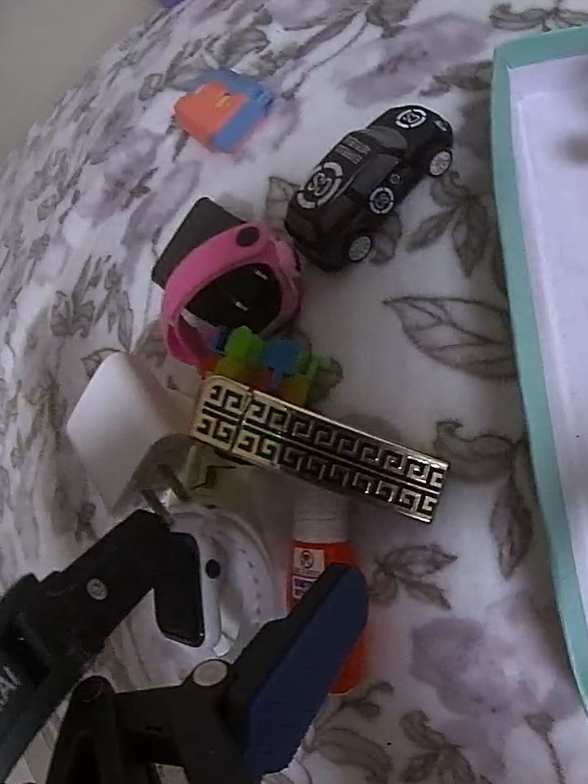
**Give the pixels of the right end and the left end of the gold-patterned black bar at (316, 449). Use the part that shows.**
(441, 492) and (195, 402)

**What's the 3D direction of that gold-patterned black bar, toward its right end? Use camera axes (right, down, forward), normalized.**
[0.93, 0.34, -0.13]

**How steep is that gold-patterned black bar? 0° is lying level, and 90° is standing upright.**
31°

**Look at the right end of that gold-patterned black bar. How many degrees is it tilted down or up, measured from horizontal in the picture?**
down by 20°

